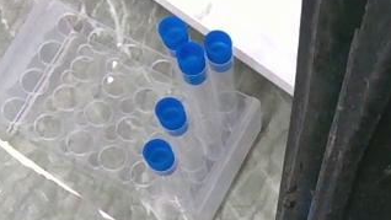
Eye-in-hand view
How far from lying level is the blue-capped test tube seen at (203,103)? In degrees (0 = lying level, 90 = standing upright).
82°.
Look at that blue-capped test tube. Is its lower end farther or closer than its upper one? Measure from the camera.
Farther.
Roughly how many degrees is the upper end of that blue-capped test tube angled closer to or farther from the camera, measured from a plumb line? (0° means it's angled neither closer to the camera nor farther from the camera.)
8° farther.
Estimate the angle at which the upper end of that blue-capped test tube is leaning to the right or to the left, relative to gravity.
0°.
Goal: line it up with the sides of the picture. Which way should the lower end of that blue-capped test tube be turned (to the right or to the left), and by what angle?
Turn it 15° left.
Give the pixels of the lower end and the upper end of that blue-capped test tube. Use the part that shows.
(218,159) and (186,42)
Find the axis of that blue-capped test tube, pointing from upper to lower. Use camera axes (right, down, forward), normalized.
(0.15, 0.56, 0.82)
